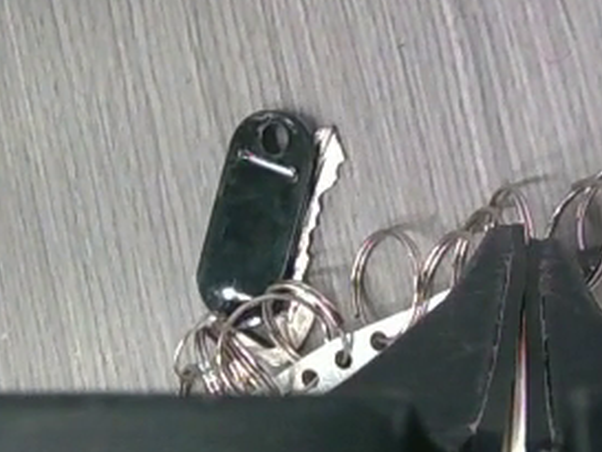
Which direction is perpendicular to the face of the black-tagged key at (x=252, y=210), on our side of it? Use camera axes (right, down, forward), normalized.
(-0.55, 0.04, -0.83)
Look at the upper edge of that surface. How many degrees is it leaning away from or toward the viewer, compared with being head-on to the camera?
Toward by 2°.
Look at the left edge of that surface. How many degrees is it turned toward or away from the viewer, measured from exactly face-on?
Away by 37°.
